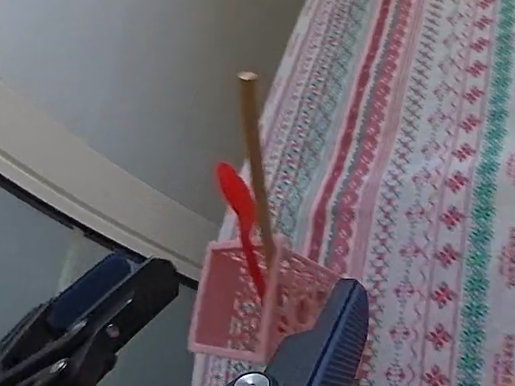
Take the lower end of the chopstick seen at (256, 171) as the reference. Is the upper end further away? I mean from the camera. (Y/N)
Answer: N
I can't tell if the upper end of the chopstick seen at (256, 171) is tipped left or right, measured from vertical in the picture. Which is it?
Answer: Left
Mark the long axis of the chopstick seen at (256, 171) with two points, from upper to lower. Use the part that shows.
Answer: (245, 71) and (274, 271)
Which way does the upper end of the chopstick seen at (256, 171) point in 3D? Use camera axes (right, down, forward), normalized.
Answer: [-0.13, -0.79, -0.60]
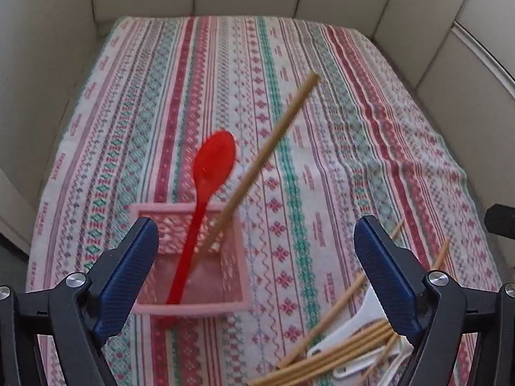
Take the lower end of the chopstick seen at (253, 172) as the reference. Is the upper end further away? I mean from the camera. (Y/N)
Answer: N
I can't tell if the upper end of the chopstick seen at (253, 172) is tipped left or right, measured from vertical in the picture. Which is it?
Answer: Right
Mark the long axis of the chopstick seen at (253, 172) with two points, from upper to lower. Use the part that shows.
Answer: (316, 73) and (189, 270)
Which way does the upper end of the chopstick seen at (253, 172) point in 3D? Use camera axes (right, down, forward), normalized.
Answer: [0.52, -0.79, -0.32]
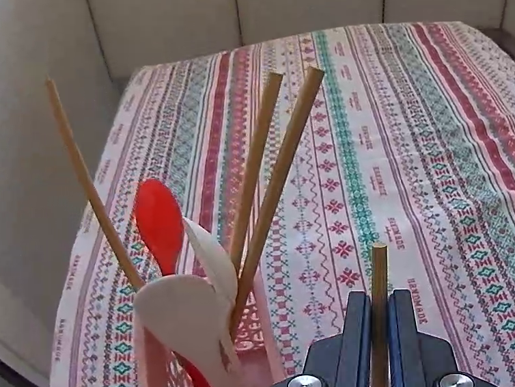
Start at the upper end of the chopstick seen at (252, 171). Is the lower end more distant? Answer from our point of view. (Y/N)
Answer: Y
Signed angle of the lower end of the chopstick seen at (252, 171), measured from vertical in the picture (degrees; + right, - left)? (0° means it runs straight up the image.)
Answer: -12
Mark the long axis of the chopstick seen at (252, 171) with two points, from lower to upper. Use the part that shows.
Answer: (232, 271) and (276, 72)
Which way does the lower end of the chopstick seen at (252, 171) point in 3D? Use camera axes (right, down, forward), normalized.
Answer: [-0.21, 0.96, 0.21]
